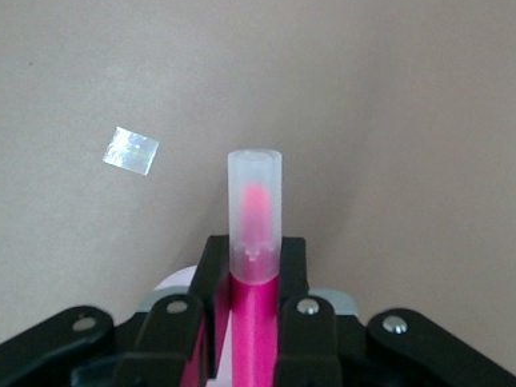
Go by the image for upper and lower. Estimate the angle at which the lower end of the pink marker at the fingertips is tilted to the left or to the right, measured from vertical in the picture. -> 0°
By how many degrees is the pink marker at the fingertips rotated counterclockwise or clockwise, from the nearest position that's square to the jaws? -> 0°
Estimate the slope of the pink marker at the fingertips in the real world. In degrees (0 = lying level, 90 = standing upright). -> 1°
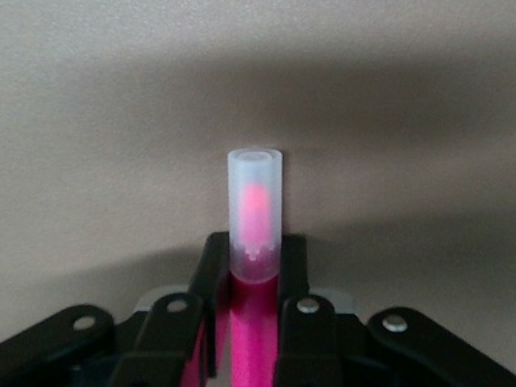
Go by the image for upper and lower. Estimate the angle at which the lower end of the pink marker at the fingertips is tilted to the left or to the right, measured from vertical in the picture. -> 0°
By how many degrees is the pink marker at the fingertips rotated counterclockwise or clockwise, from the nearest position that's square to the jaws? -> 1° CW
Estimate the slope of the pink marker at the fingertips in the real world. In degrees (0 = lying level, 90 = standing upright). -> 7°
